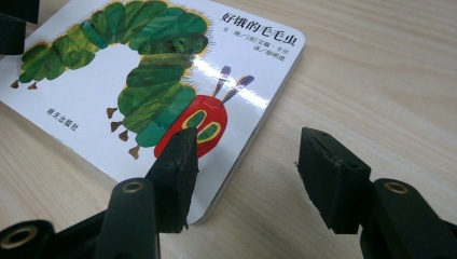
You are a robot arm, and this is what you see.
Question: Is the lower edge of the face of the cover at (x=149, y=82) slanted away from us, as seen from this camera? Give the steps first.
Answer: Normal (right, down, forward): x=-0.10, y=-0.40, z=-0.91
Result: no

